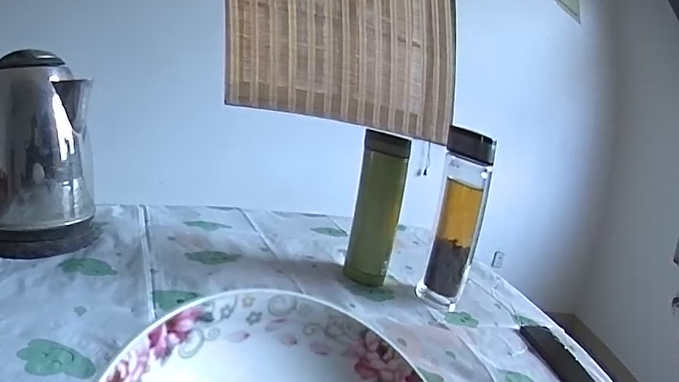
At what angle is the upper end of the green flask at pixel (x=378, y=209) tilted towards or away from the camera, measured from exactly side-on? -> Towards the camera by 10°.
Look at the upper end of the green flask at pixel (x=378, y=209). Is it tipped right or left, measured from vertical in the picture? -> Right.
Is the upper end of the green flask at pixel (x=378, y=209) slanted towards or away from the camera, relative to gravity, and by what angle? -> Away from the camera by 1°.
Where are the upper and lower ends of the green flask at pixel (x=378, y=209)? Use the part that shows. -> (x=389, y=133) and (x=361, y=284)
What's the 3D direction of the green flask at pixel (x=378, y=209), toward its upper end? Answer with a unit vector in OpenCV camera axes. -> x=0.19, y=-0.97, z=-0.15
